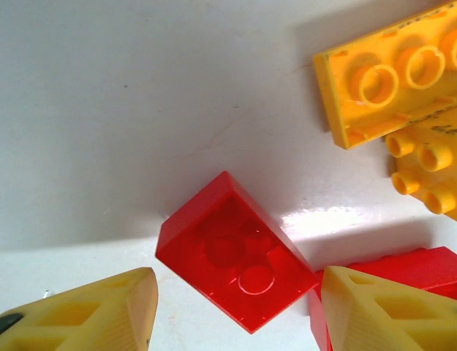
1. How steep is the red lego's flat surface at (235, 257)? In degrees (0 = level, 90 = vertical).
4°
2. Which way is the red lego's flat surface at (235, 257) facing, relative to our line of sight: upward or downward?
downward
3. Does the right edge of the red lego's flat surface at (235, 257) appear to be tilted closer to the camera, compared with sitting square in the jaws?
no
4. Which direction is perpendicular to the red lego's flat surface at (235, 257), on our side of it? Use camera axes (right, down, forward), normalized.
(0.11, 0.26, -0.96)
